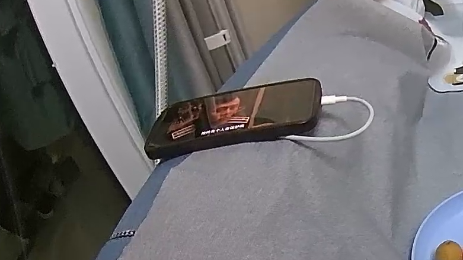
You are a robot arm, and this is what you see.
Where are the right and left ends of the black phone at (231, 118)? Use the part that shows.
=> (322, 102) and (142, 138)
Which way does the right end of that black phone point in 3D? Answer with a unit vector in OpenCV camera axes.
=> [0.94, -0.15, -0.29]
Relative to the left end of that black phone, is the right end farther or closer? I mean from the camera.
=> closer
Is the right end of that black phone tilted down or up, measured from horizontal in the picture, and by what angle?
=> 11° up
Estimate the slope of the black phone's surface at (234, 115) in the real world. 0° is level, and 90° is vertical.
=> 9°
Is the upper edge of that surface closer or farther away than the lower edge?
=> farther away
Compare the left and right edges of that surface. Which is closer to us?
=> right
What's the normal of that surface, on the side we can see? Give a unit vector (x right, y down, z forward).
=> [-0.29, -0.81, -0.51]
